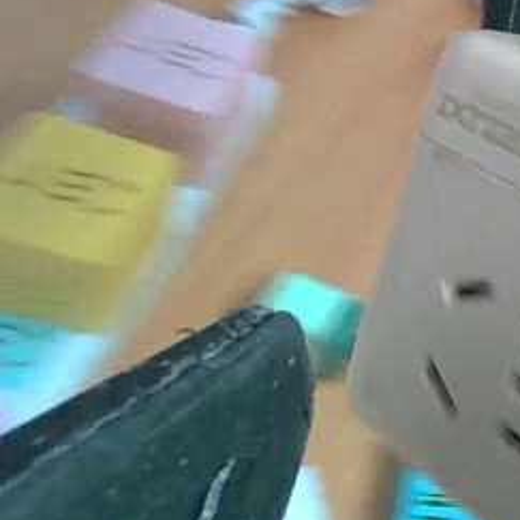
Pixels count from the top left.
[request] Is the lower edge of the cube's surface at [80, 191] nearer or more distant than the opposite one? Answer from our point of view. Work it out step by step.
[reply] Normal (right, down, forward): x=0.10, y=-0.50, z=-0.86
Result: nearer
